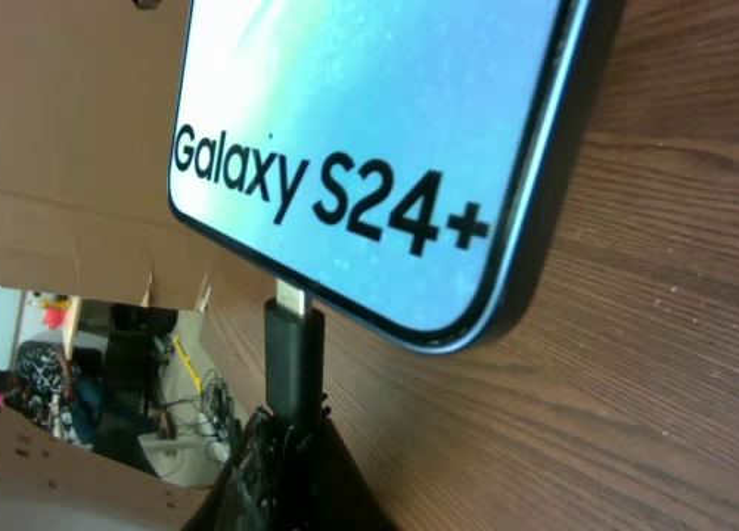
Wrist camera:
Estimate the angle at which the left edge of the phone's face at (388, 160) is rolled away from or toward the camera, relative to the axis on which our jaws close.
49° away.
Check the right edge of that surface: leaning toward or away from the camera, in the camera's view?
Toward.
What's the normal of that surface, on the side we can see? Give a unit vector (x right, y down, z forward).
x=-0.66, y=-0.04, z=-0.75
